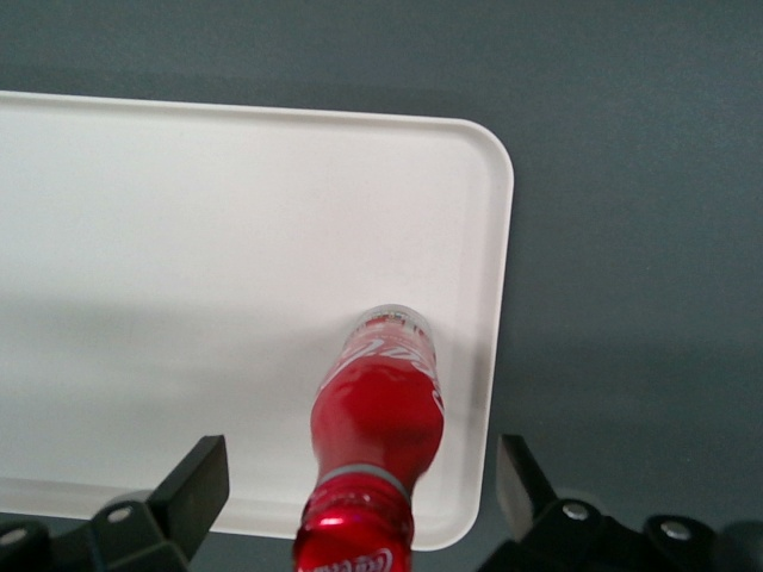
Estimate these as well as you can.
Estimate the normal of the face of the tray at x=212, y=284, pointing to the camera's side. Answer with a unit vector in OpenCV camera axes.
(-0.04, 0.15, -0.99)
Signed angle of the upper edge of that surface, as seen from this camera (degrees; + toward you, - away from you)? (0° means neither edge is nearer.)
9
